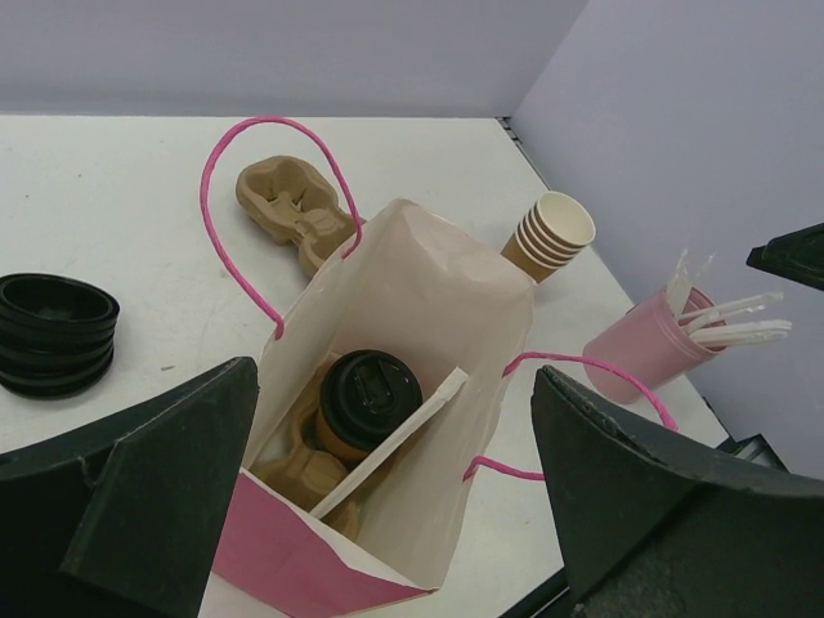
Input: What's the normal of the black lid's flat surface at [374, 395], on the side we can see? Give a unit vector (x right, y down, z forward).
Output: (0.38, -0.48, -0.79)
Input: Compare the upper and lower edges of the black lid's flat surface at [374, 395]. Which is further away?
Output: upper
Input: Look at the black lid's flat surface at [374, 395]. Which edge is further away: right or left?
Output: right
